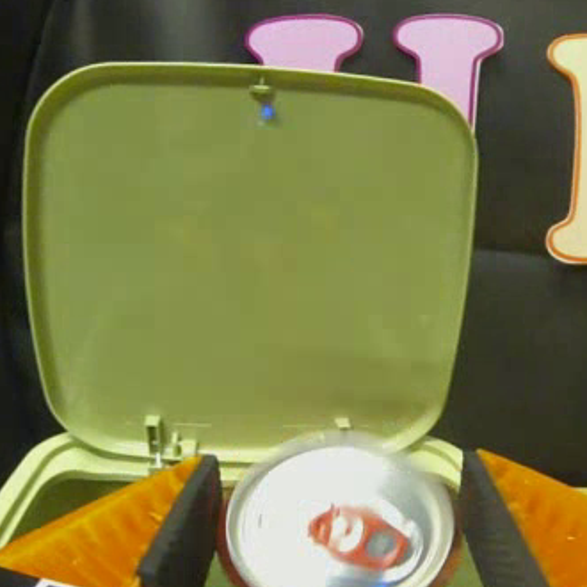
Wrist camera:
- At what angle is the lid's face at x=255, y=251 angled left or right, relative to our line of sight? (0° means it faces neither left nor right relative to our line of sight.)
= right by 4°
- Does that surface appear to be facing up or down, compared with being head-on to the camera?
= down
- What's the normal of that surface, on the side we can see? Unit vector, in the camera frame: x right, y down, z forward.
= x=0.13, y=0.37, z=-0.92
